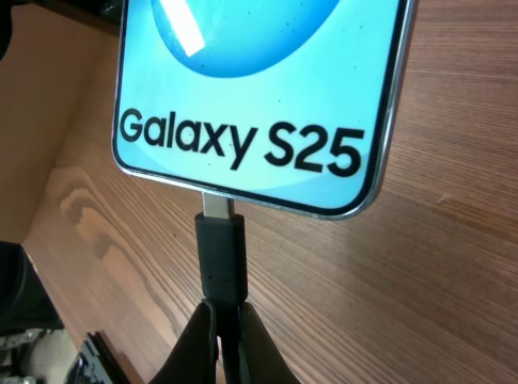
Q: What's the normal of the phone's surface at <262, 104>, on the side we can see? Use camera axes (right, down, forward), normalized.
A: [-0.42, 0.05, -0.91]
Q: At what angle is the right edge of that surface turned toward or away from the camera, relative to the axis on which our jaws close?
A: 30 deg toward the camera.
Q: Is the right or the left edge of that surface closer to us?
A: The right edge.
